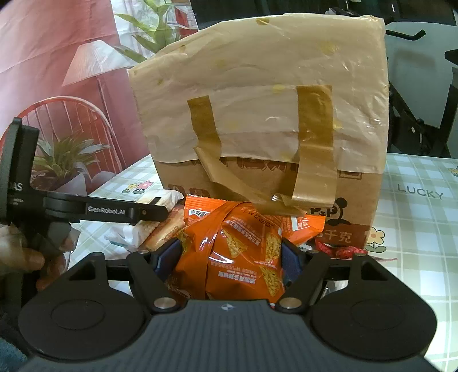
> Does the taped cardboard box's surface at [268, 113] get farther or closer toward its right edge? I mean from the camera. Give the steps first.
Normal (right, down, forward): x=-0.50, y=0.51, z=-0.70
Result: closer
